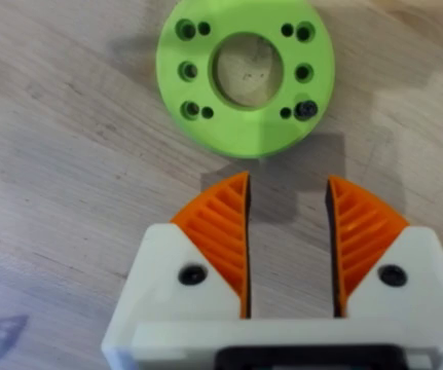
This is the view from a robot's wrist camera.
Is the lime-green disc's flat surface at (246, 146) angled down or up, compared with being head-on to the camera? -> down
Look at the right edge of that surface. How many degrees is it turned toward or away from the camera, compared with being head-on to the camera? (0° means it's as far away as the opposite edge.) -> toward by 2°
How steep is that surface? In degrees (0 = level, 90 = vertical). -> 0°
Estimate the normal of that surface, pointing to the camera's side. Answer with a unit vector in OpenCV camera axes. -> [-0.10, 0.34, -0.94]
